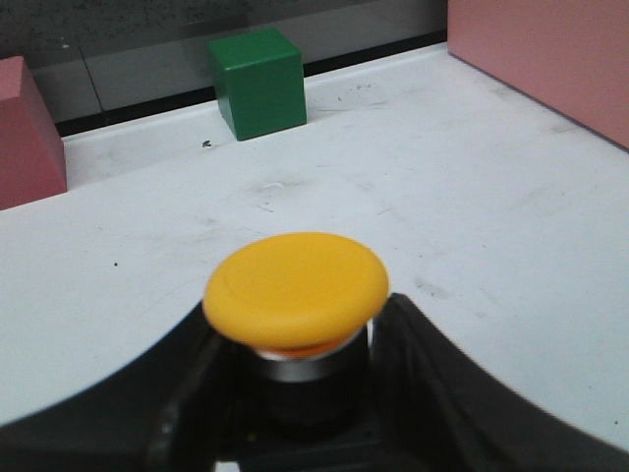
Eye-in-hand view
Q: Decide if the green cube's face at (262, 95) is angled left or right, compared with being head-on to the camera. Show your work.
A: Normal (right, down, forward): x=0.36, y=0.61, z=-0.71
Result: Right
